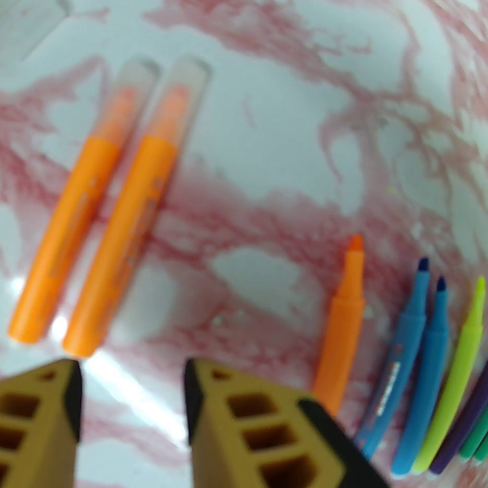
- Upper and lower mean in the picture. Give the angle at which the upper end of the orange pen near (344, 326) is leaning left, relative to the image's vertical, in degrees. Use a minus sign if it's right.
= -11
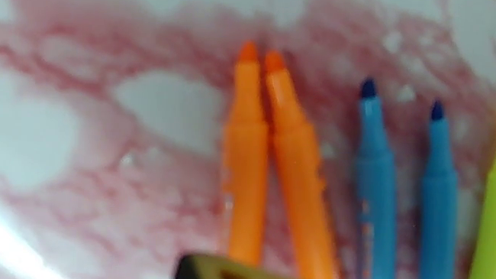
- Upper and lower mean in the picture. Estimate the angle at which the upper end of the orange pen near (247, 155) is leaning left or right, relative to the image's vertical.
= 0°.
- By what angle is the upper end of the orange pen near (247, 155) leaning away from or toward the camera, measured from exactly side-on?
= 3° toward the camera.
